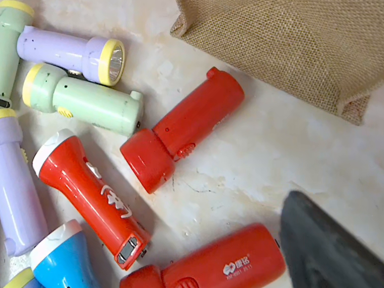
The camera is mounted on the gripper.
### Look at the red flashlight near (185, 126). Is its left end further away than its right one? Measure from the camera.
No

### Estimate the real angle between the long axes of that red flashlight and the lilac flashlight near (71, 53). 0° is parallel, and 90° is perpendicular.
59°

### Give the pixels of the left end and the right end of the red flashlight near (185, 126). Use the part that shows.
(133, 172) and (237, 81)

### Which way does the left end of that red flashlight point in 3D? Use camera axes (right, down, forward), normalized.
[-0.75, 0.63, -0.20]

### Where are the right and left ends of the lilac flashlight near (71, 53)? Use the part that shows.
(123, 67) and (17, 39)

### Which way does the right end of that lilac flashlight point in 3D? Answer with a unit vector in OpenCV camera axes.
[0.95, 0.26, -0.17]

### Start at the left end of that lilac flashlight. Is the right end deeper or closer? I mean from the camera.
Closer

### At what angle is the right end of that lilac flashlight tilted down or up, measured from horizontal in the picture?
15° down

